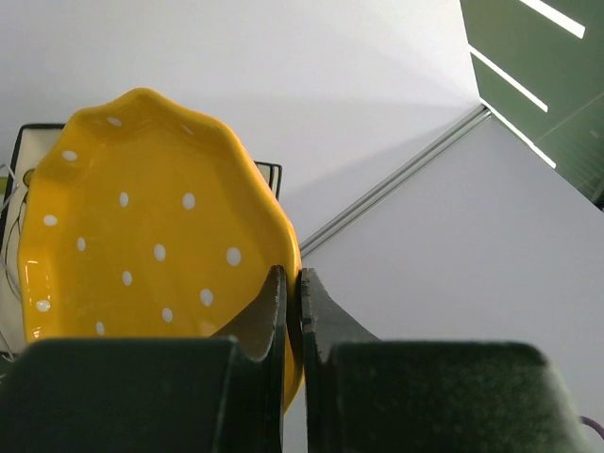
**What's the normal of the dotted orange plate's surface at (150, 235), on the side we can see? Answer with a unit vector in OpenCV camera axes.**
x=-0.40, y=-0.06, z=-0.91

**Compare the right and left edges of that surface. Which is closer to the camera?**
Right.

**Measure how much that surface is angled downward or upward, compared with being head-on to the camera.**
3 degrees up.

